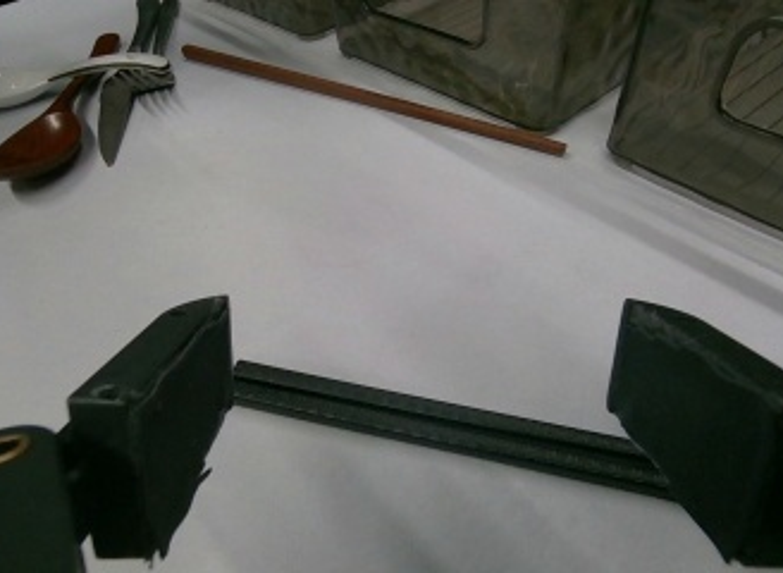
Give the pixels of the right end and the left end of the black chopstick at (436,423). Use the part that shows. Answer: (671,472) and (231,380)
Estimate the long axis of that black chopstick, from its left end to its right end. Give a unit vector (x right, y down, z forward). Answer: [0.96, 0.14, -0.23]
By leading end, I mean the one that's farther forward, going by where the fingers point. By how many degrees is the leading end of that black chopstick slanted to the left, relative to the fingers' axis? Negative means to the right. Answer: 72
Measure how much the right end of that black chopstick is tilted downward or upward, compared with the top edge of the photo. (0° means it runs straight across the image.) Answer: Down by 12 degrees
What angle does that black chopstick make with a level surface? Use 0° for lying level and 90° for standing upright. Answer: 1 degree
